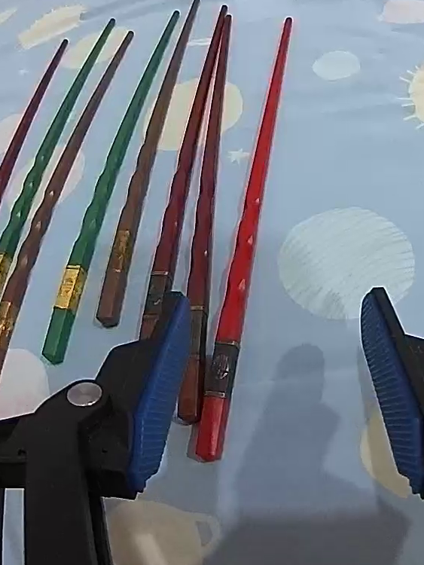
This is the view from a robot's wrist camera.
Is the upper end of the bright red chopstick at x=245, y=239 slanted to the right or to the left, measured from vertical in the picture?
To the right.
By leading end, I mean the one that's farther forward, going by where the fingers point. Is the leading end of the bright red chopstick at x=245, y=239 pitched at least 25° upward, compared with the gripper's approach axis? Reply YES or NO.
YES
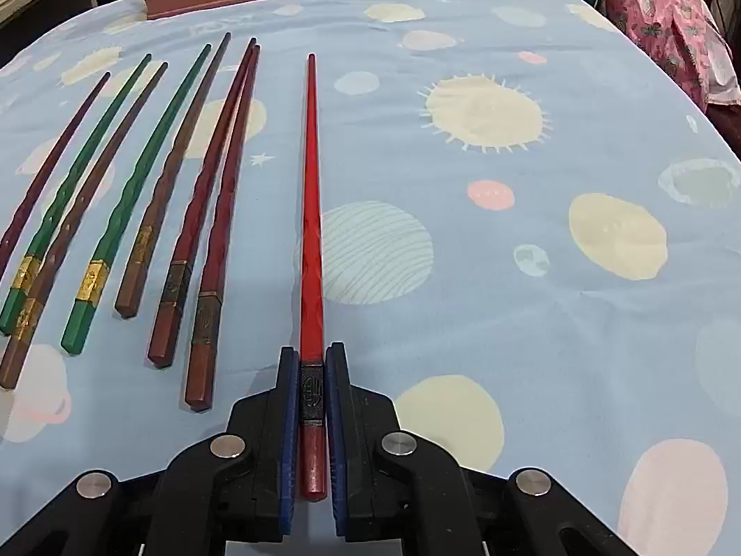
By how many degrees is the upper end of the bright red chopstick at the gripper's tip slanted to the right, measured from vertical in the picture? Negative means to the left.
0
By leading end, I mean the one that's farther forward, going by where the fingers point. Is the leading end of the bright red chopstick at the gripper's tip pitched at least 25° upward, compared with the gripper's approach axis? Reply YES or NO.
YES
